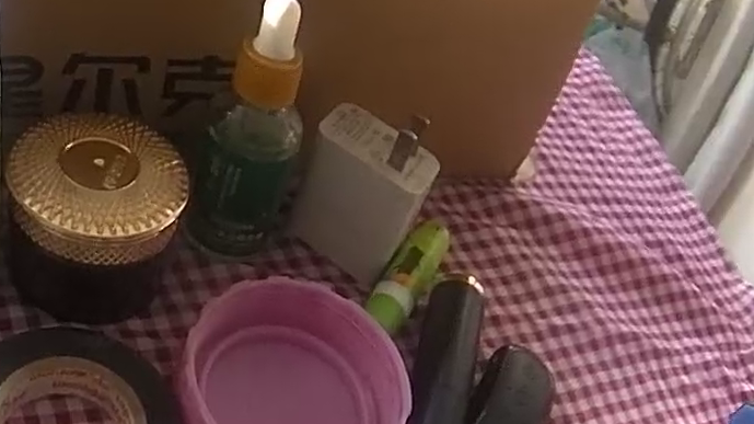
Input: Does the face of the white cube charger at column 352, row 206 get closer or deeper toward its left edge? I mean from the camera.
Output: deeper
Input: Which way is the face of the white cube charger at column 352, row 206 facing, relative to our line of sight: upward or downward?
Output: down
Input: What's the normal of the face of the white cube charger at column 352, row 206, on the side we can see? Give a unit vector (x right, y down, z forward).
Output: [-0.38, 0.48, -0.79]
